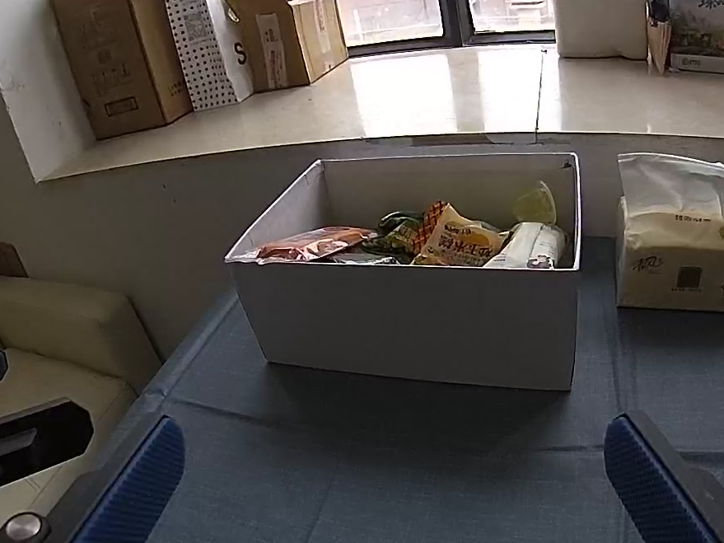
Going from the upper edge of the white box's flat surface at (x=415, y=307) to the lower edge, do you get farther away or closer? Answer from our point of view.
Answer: farther away
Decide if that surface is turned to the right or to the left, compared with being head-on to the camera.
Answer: left
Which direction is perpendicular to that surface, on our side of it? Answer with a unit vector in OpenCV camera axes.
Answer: (-0.33, 0.58, -0.75)
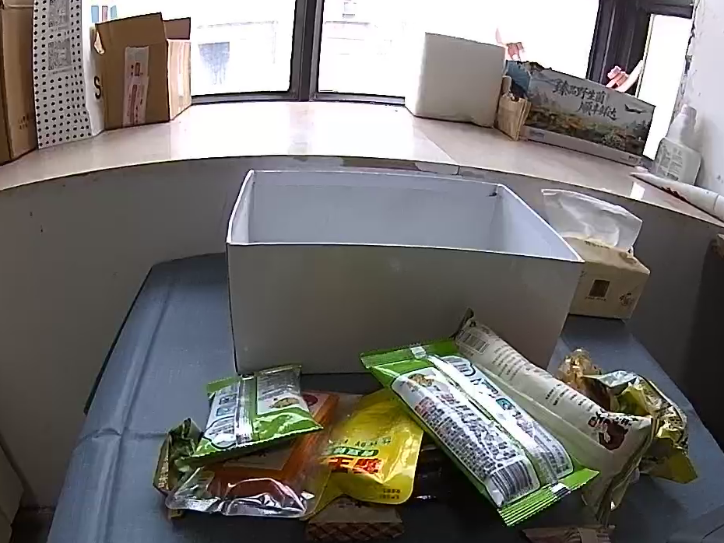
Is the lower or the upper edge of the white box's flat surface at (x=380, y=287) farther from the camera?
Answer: lower
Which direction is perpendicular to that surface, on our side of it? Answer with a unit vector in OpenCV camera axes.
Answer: (0.12, 0.46, -0.88)
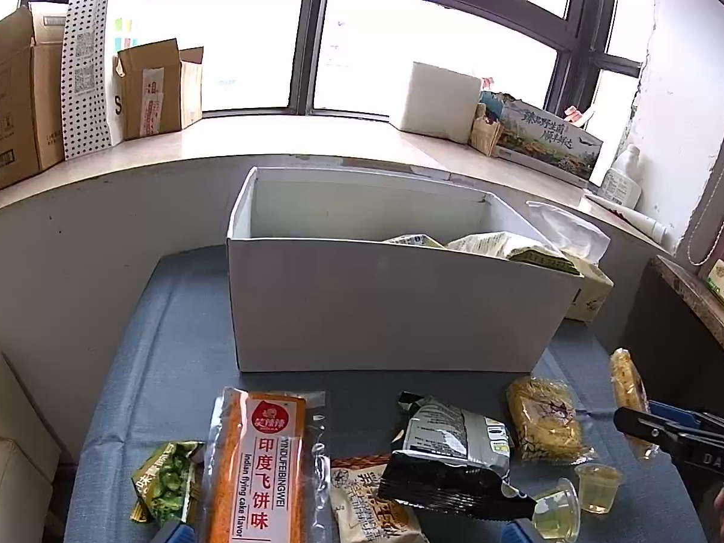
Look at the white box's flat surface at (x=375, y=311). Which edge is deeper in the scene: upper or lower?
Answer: lower
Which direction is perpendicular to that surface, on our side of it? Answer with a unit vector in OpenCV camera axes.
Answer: (0.16, 0.50, -0.85)
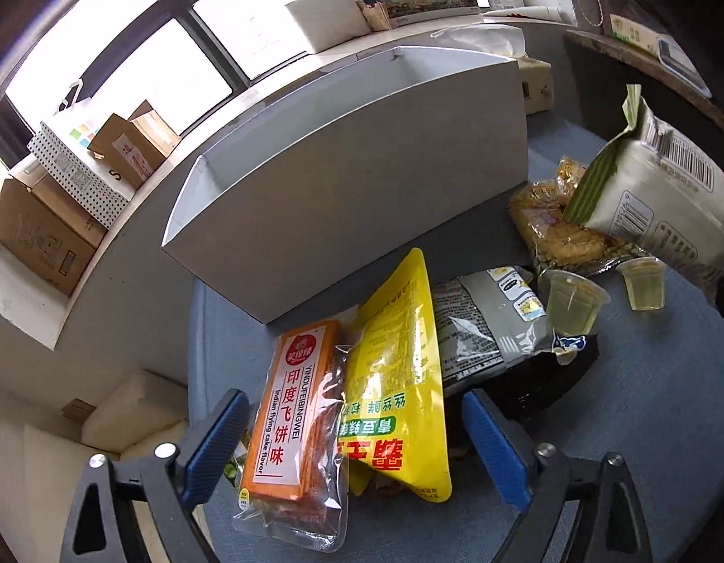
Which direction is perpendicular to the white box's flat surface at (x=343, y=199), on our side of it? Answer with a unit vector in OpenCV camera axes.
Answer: (0.33, 0.68, -0.65)
